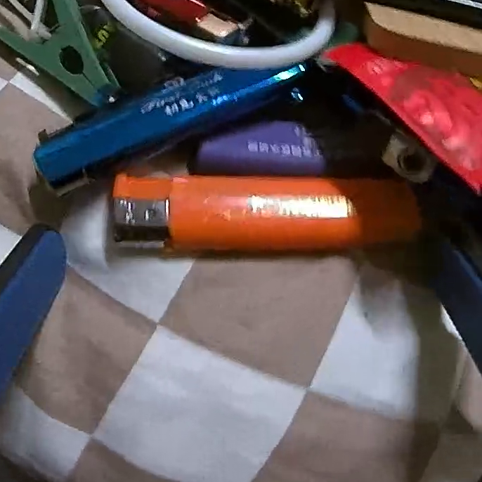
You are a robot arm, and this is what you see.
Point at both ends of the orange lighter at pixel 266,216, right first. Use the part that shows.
420,209 and 112,213
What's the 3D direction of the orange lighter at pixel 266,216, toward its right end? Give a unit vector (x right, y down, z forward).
(0.99, -0.01, 0.15)
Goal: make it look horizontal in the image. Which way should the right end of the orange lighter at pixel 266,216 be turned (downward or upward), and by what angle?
Turn it down by 1 degree
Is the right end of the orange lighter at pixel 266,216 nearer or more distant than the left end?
More distant
